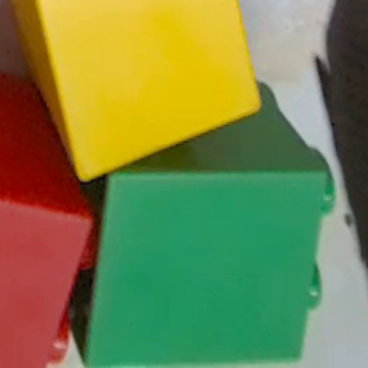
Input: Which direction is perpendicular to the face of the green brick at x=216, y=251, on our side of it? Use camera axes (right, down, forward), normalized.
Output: (0.39, 0.61, -0.69)
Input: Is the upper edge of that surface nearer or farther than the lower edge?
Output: Nearer.
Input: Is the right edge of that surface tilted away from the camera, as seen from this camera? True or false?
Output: True.
